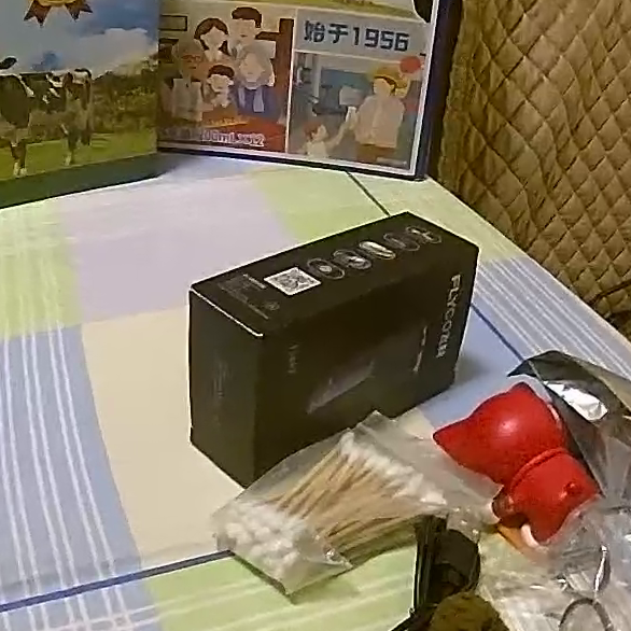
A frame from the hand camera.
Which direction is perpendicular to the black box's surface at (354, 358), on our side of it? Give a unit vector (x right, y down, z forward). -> x=0.67, y=0.42, z=-0.62
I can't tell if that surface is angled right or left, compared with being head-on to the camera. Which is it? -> Right
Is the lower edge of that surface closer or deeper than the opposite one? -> Deeper
